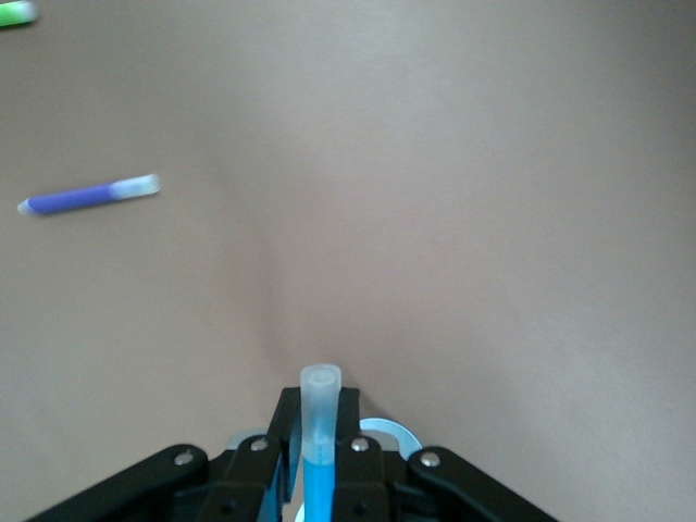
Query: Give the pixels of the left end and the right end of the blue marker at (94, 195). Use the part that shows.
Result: (17, 209) and (159, 183)
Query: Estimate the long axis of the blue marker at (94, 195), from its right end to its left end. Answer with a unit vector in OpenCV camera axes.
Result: x=-0.98, y=0.13, z=0.15
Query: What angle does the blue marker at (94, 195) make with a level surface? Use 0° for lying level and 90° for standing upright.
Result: 2°
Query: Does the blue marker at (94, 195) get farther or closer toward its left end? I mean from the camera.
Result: farther
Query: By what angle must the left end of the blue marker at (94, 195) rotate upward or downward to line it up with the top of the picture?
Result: turn it upward by 10°
